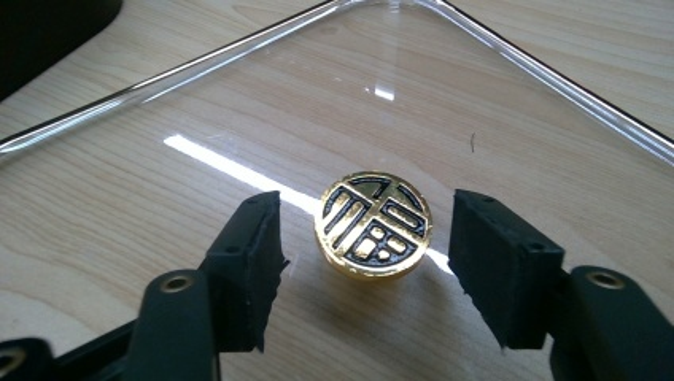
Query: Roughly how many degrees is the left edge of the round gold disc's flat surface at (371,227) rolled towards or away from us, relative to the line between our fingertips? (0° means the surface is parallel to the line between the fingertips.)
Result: Away by 1°.
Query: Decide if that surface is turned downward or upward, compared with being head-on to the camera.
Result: Up.
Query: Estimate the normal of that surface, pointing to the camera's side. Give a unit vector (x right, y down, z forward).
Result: [-0.01, -0.47, -0.88]
